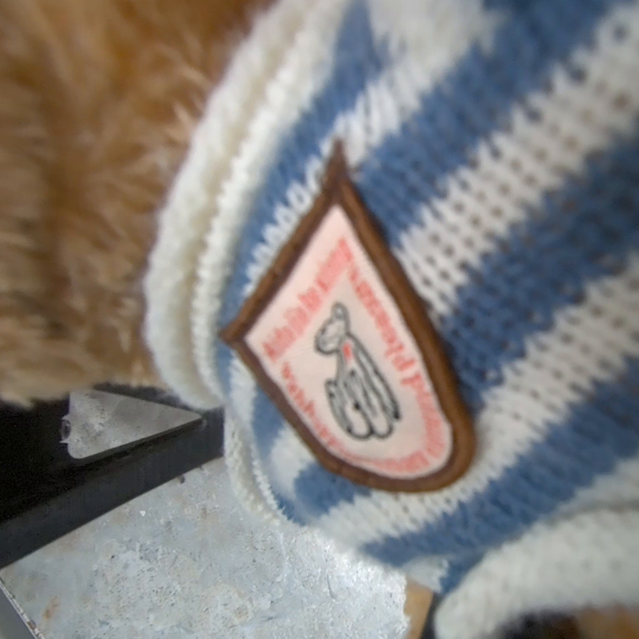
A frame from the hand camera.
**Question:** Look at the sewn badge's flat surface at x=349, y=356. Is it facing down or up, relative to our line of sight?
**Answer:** Down

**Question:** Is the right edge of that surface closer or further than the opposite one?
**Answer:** Closer

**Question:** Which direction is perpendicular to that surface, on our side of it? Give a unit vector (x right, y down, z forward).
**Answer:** (-0.68, 0.28, -0.67)

